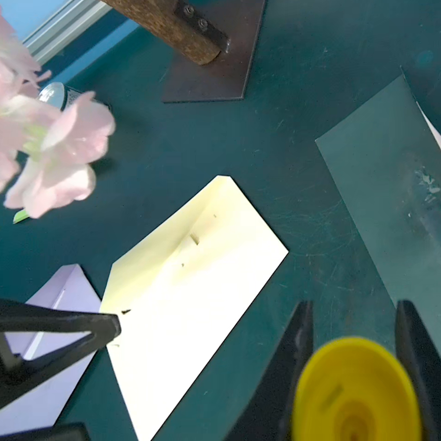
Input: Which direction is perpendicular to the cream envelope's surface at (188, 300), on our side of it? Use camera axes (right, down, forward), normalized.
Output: x=-0.67, y=-0.14, z=-0.72
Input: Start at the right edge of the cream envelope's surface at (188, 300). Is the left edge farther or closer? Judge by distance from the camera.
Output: farther
